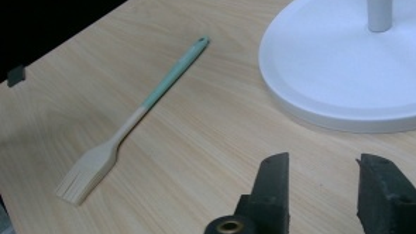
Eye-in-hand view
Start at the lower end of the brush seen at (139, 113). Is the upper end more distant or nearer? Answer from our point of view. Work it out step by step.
Ends: upper (206, 37); lower (65, 200)
Axis, lower to upper (right, down, forward): x=0.53, y=-0.74, z=0.42
Result: more distant
